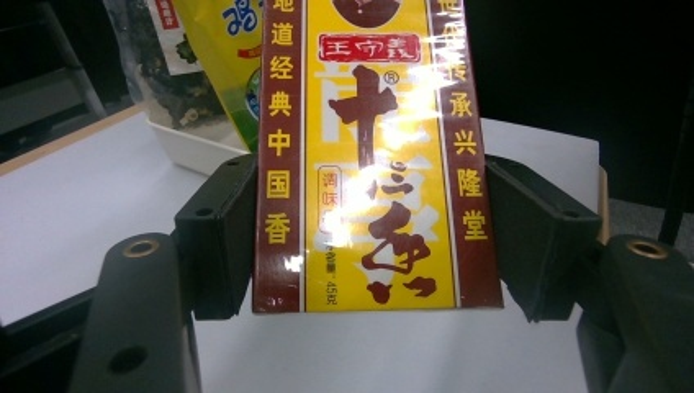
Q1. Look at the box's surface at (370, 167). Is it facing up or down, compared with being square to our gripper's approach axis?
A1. Up.

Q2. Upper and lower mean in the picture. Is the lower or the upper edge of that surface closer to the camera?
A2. Lower.

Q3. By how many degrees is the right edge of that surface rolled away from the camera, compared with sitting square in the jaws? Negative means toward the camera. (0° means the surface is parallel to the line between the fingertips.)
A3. 2

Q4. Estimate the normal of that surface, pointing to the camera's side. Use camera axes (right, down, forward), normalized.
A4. (0.04, -0.29, -0.95)

